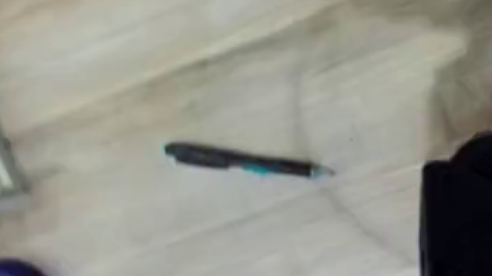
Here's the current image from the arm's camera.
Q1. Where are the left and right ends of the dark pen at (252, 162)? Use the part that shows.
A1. (164, 150) and (333, 173)

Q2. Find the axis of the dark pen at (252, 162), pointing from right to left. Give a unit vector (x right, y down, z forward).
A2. x=-0.93, y=-0.14, z=0.35

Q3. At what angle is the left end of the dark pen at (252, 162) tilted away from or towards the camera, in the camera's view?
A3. 20° away.

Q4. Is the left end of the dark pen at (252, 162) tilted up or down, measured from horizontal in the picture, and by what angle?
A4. 8° up.

